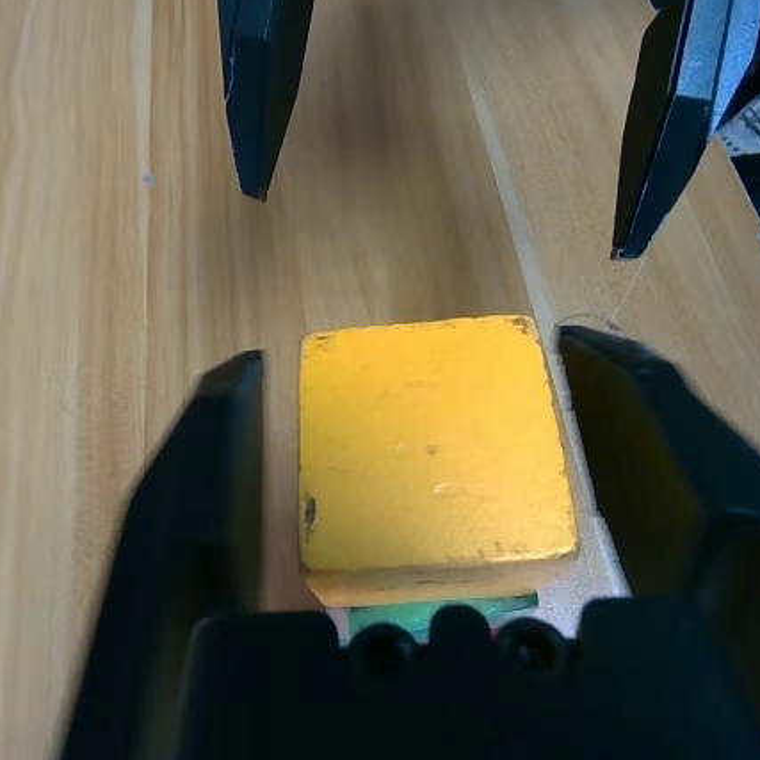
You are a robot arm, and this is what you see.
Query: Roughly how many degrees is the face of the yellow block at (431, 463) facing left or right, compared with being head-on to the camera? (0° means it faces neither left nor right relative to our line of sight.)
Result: 0 degrees
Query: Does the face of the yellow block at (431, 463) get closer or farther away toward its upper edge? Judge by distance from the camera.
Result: farther away
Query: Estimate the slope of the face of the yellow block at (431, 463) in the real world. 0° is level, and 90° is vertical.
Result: 5 degrees
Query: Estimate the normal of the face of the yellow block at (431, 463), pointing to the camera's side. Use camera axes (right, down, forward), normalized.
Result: x=-0.06, y=-0.47, z=-0.88
